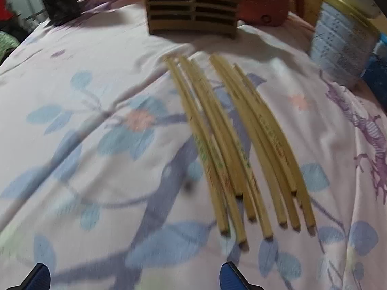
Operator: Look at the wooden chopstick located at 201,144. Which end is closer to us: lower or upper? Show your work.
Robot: Ends: lower 224,235; upper 168,57
Axis, upper to lower (right, down, forward): x=0.22, y=0.79, z=-0.57
Result: Lower
